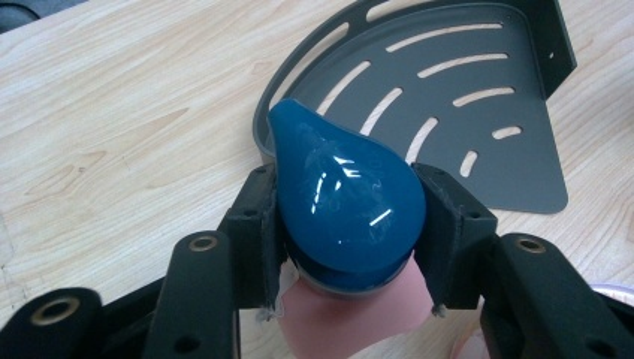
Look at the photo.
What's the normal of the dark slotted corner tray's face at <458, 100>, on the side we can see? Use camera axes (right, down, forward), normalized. x=-0.03, y=-0.44, z=-0.90
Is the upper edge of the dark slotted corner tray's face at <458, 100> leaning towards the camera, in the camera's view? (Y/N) N
